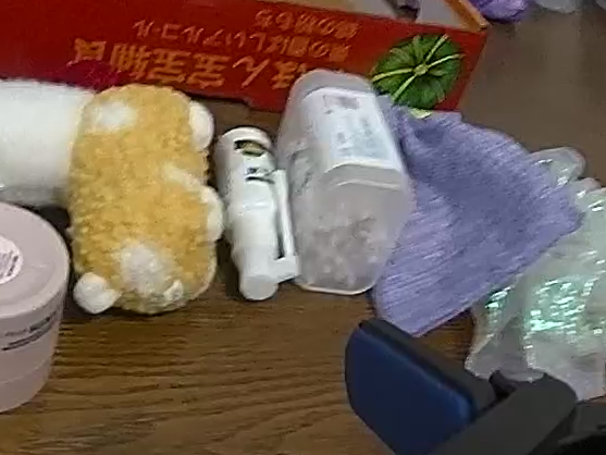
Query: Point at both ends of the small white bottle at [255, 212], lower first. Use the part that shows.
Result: [270, 299] and [239, 126]
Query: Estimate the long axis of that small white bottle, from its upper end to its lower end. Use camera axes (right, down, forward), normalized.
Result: (0.17, 0.73, -0.66)
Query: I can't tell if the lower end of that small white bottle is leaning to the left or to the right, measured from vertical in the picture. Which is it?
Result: Right
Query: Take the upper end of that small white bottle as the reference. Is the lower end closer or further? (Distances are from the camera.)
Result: Closer
